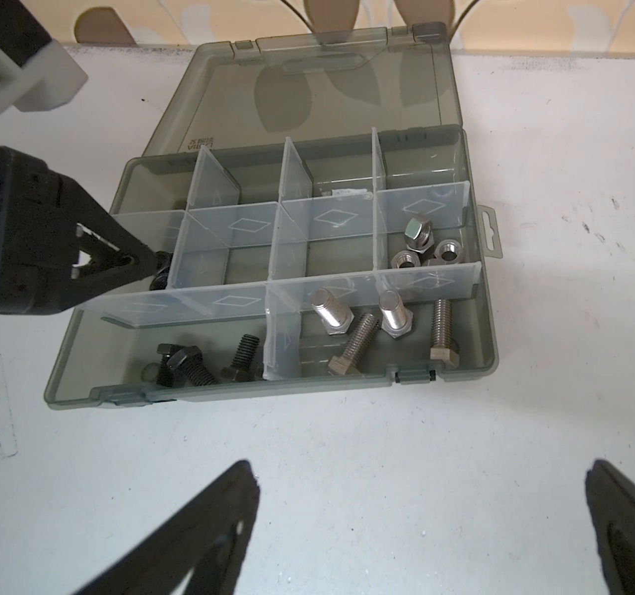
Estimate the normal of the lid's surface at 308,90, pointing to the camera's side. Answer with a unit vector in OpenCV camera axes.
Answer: [-0.32, -0.39, -0.87]
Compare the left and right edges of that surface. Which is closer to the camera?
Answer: Right.
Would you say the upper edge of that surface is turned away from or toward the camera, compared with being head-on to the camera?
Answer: Away.
